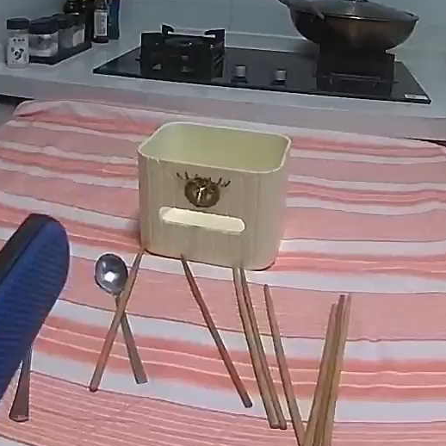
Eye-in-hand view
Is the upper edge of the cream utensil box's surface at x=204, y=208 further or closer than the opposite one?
closer
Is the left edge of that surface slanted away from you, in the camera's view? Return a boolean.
true
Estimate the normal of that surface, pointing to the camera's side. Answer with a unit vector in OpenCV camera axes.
x=-0.23, y=0.47, z=-0.85
